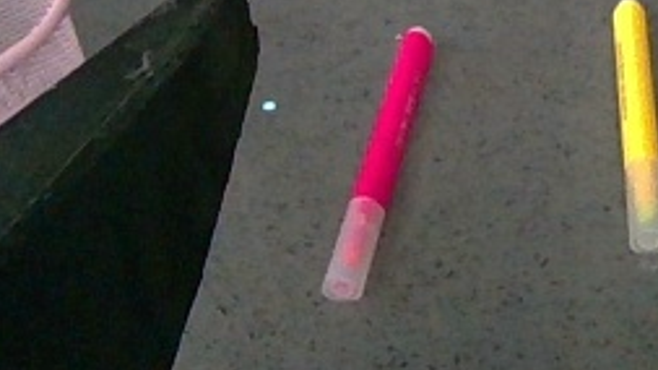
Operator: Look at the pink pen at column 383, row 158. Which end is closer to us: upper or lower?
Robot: lower
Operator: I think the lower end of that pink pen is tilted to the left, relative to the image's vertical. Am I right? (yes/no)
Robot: yes
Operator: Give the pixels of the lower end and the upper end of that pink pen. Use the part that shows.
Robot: column 340, row 301 and column 423, row 28
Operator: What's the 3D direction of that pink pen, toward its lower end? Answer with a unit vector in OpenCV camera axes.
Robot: x=-0.26, y=0.77, z=-0.58
